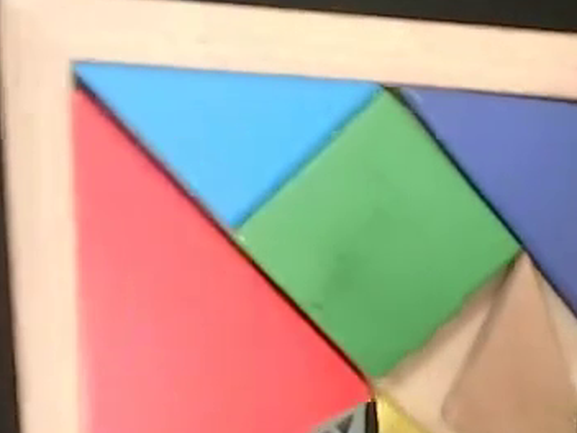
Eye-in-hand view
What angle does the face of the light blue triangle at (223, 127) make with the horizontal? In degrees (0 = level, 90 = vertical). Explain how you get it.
Normal (right, down, forward): (-0.05, 0.02, -1.00)
Up: (-0.04, 0.06, -1.00)
Result: 2°
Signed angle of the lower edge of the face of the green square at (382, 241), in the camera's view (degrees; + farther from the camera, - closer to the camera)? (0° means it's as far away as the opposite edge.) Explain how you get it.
Normal (right, down, forward): (-0.06, 0.05, -1.00)
Result: 5
